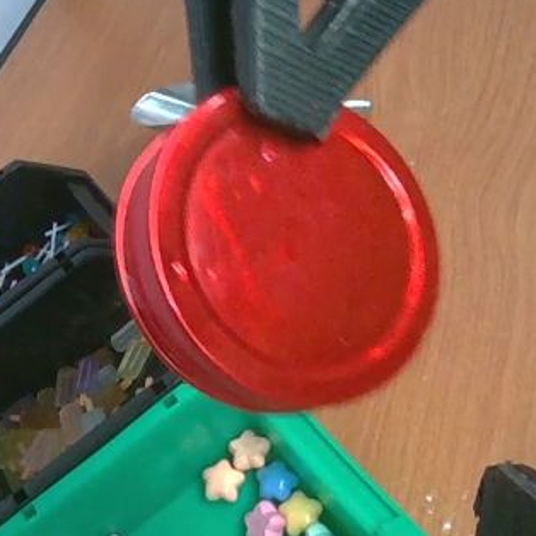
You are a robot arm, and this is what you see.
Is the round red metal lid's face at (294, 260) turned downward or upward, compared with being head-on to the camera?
Upward
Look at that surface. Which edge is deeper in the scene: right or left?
The right edge
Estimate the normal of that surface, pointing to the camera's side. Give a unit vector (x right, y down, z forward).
[0.46, -0.22, -0.86]
